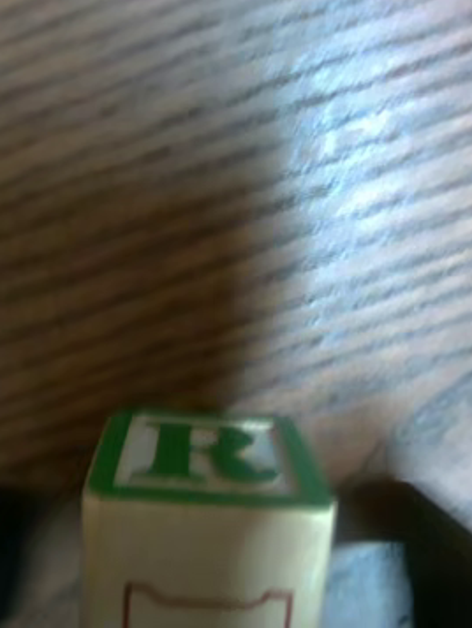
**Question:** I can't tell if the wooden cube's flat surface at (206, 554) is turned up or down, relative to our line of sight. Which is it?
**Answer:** down

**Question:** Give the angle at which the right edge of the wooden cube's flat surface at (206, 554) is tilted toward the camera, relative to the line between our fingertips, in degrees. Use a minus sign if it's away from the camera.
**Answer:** 2

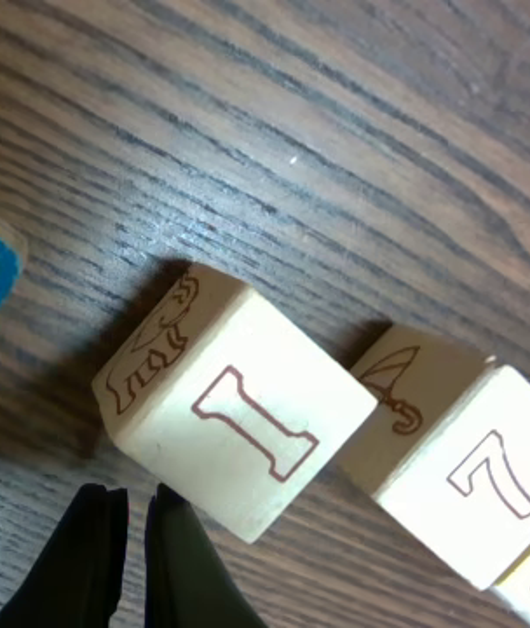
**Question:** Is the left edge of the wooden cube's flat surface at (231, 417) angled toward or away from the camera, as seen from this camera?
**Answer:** toward

